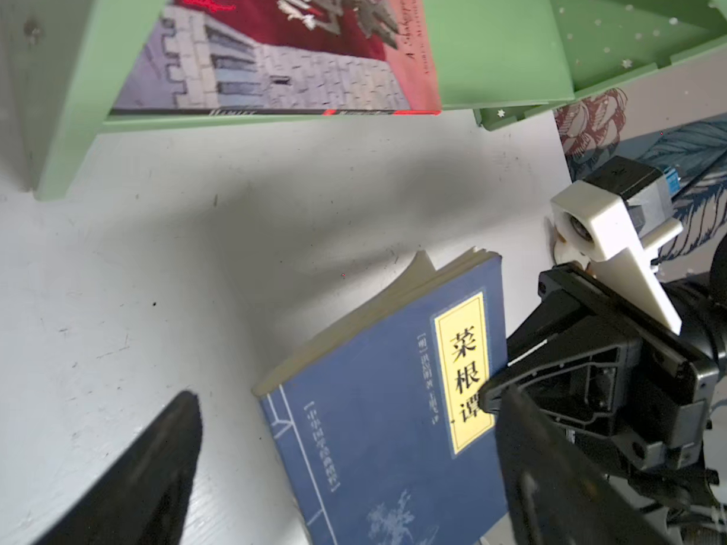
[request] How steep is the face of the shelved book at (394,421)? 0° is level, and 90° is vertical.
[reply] 26°
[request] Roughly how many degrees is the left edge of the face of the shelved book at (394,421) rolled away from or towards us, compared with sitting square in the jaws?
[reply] Towards by 28°
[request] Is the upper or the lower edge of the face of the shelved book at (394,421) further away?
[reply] Lower
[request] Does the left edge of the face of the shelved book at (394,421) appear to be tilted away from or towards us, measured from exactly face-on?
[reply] Towards
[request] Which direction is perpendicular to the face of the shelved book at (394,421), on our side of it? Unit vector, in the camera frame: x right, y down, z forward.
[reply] [0.52, 0.35, -0.78]
